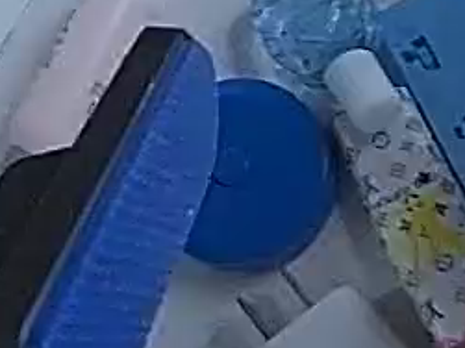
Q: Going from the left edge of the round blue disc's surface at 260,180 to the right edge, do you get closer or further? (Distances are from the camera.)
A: Closer.
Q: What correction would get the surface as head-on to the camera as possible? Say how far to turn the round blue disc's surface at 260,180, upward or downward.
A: Turn it 15 degrees down.
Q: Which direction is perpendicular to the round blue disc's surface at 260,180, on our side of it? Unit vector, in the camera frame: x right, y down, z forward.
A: [-0.33, -0.25, -0.91]
